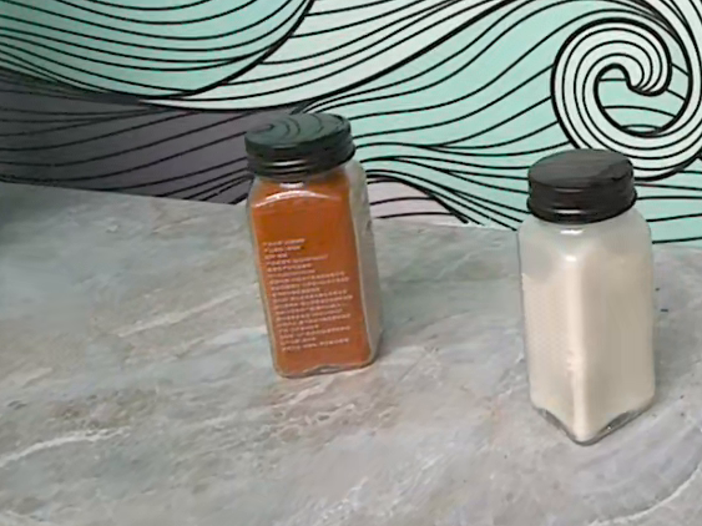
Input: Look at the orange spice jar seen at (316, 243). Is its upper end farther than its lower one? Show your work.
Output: Ends: upper (296, 115); lower (336, 372)
Axis, lower to upper (right, down, forward): (-0.16, -0.93, -0.34)
Result: nope
